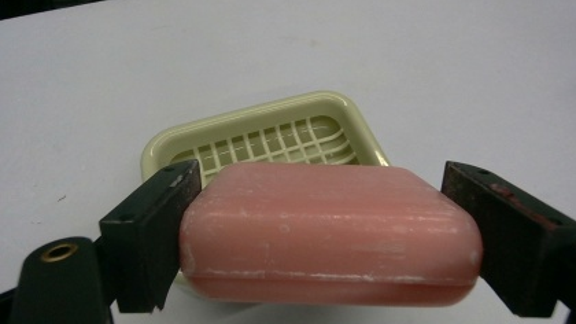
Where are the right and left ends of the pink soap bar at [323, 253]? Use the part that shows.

[482, 249] and [178, 255]

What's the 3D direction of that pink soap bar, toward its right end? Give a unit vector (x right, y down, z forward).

x=1.00, y=-0.01, z=0.01

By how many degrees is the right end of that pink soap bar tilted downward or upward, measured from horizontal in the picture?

1° up

